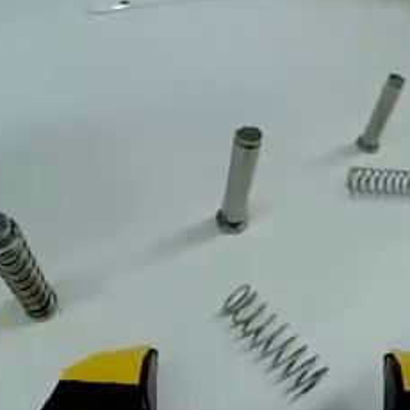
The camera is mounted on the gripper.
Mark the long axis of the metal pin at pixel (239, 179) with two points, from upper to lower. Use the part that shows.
(250, 126) and (229, 233)
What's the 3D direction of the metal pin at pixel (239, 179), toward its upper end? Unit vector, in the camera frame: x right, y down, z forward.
(0.06, -0.64, -0.77)
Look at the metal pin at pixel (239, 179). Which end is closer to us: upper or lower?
upper
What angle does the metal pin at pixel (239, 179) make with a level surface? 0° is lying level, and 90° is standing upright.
89 deg
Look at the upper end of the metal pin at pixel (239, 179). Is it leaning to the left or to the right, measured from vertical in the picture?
right
